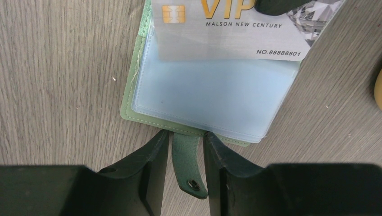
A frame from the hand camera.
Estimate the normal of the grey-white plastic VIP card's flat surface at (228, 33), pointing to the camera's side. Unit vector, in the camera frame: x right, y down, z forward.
[0.04, 0.63, -0.78]
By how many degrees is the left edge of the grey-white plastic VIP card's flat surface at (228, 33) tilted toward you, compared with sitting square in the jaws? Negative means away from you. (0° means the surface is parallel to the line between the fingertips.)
2
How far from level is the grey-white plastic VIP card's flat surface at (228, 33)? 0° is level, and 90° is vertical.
9°.
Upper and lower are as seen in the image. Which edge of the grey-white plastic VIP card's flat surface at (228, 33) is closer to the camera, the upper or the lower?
Upper.
